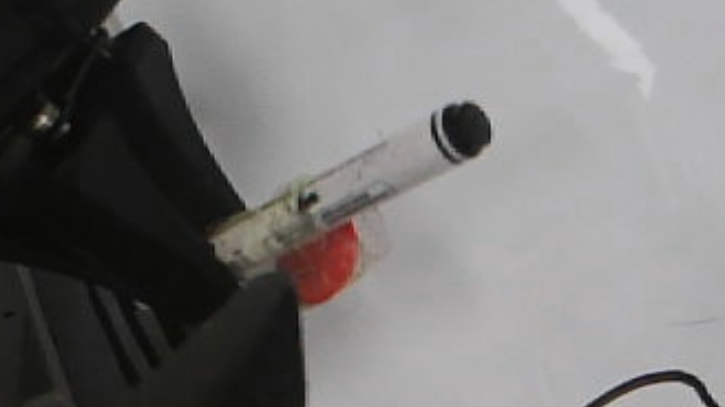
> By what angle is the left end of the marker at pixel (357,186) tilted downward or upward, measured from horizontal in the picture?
28 degrees down
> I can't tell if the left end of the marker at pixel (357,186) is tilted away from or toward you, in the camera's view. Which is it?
away
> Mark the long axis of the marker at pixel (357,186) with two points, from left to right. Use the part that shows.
(219,258) and (487,118)
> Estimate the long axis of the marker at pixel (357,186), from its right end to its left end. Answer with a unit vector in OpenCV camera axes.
[-0.71, 0.36, 0.61]
